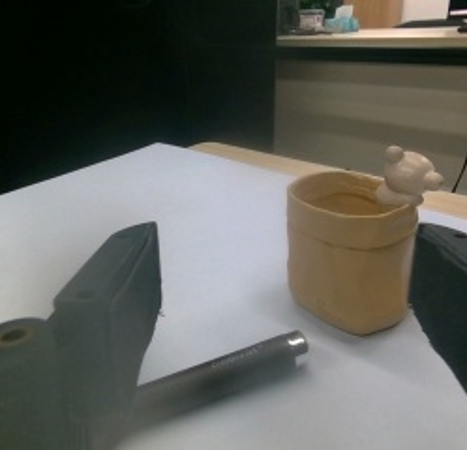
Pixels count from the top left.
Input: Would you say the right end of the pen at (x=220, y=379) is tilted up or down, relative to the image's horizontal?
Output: up
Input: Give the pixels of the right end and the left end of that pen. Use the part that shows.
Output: (x=308, y=346) and (x=126, y=414)
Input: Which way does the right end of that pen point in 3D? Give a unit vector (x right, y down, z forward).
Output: x=0.94, y=-0.28, z=0.19
